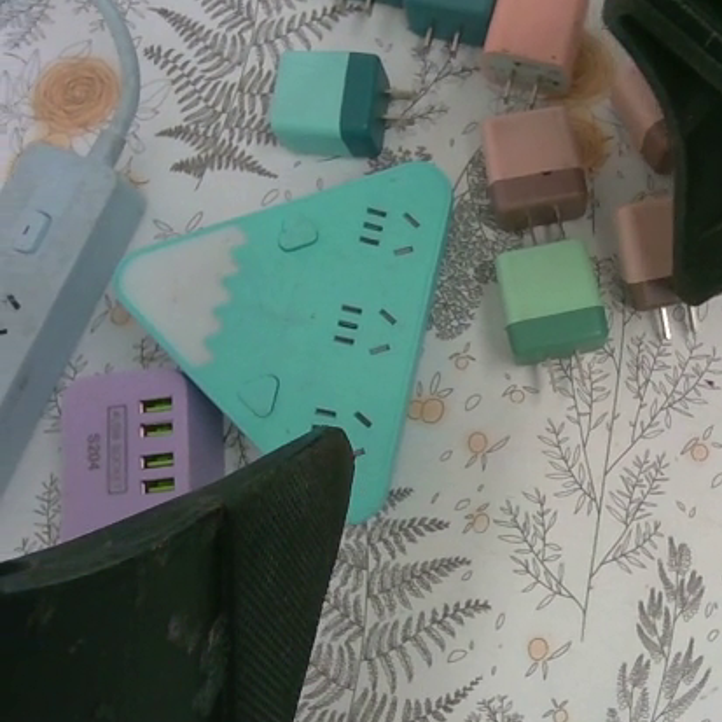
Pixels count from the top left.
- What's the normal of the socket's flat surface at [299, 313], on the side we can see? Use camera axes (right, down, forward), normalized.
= (-0.05, -0.17, -0.98)
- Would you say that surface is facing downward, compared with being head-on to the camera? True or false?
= False
